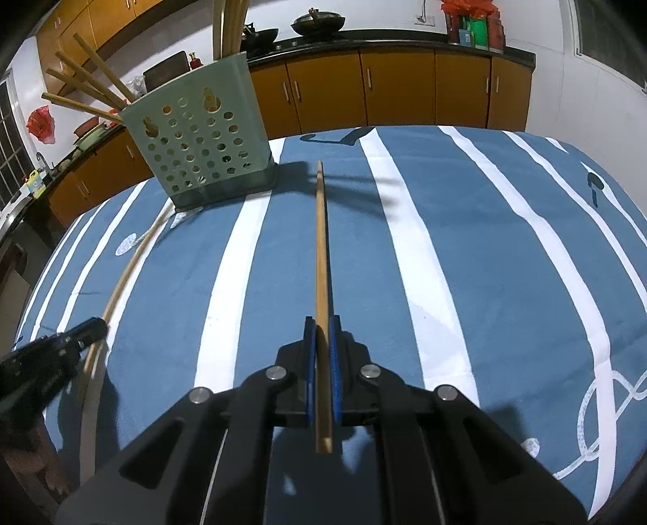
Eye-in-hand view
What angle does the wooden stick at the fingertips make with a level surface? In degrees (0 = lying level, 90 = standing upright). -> 4 degrees.
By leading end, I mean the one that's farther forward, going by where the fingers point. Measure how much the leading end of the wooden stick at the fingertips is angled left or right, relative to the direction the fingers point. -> Left by 1 degree.
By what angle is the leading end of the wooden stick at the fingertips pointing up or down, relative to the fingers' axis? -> Up by 31 degrees.
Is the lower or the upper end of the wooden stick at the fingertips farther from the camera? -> Upper.
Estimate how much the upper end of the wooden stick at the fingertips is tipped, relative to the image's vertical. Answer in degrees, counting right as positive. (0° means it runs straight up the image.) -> -1
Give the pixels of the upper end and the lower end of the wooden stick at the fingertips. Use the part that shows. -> column 320, row 160 and column 325, row 453
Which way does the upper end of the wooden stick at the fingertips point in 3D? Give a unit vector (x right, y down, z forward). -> [-0.02, -0.71, 0.70]
